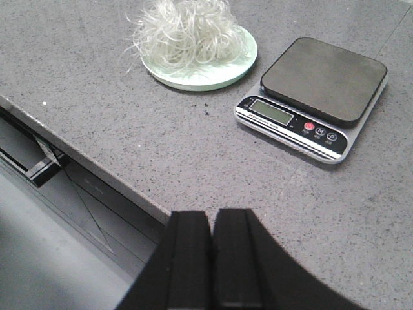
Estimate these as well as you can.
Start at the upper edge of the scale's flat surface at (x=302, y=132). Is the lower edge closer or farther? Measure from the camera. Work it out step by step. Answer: Normal (right, down, forward): [-0.06, -0.53, -0.85]
Result: closer
